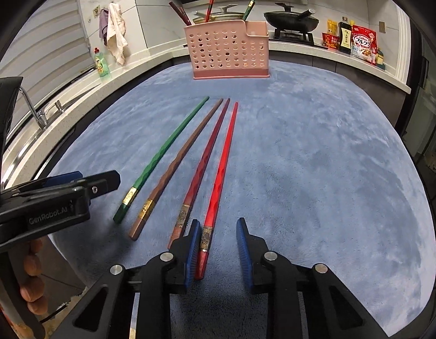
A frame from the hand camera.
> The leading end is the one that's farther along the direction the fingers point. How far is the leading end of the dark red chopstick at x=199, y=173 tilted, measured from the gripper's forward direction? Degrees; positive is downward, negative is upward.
-38
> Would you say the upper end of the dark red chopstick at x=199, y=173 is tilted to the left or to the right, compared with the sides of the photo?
Right
